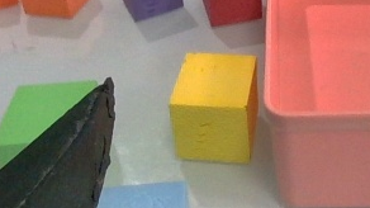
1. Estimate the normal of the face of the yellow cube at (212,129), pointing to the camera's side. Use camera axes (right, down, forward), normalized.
(-0.24, 0.68, -0.69)
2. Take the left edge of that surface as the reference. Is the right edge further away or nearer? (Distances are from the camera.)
nearer
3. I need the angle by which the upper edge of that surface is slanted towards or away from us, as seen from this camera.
47° towards
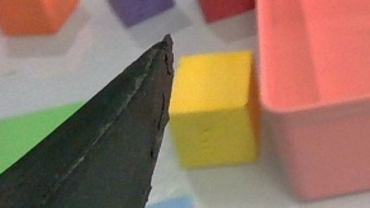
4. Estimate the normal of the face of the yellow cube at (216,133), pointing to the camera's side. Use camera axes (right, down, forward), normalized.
(-0.16, 0.72, -0.67)
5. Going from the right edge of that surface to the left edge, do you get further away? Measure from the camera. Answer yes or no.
yes
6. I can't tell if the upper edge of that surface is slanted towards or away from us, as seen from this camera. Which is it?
towards
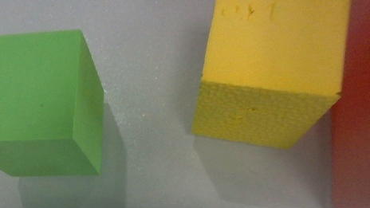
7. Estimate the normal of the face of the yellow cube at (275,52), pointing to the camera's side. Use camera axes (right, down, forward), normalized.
(0.03, -0.48, -0.88)
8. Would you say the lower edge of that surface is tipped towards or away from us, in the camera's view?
towards
